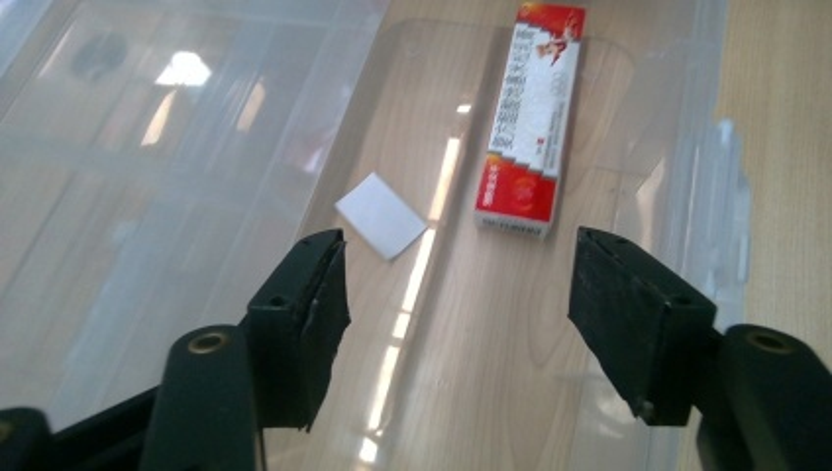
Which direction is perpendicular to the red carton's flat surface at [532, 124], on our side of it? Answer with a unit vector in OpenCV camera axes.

x=-0.14, y=-0.32, z=-0.94

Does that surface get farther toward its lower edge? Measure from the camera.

No.

